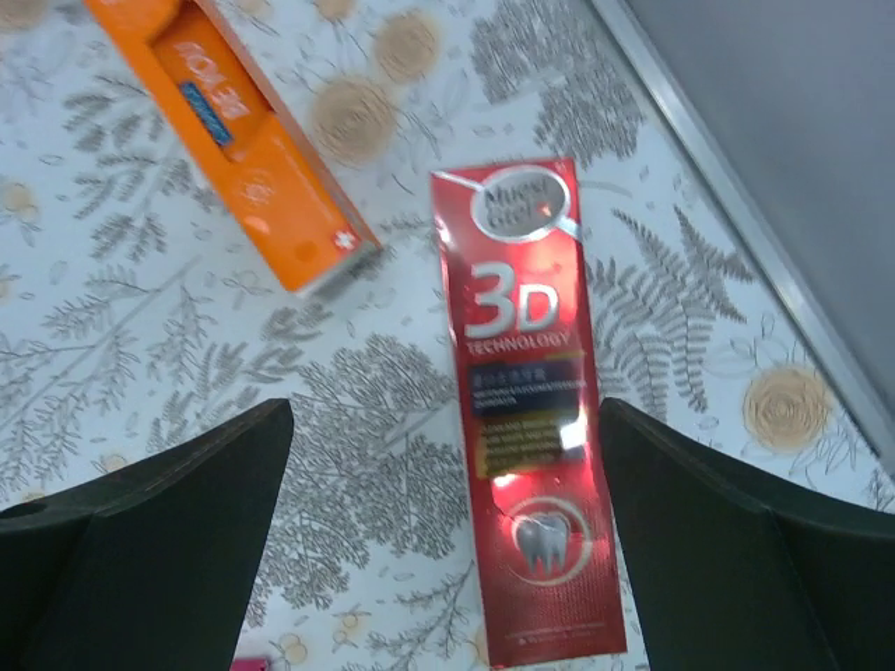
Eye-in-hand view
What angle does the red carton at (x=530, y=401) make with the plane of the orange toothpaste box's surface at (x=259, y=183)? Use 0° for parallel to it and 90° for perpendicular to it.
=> 0°
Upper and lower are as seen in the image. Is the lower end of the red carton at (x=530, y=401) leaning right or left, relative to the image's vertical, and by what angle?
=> right by 8°
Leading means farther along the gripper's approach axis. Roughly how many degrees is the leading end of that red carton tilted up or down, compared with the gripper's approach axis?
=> up by 42°
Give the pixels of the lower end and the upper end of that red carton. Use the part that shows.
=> (x=565, y=664) and (x=497, y=162)
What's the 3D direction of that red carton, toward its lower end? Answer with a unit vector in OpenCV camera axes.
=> x=0.14, y=0.99, z=0.01
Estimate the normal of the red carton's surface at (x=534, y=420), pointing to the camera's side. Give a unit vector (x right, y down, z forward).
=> x=0.00, y=0.02, z=-1.00
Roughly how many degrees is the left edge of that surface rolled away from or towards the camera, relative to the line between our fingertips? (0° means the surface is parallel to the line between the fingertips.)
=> 0°
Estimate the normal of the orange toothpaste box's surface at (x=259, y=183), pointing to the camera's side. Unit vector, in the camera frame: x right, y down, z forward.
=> x=-0.04, y=0.02, z=-1.00
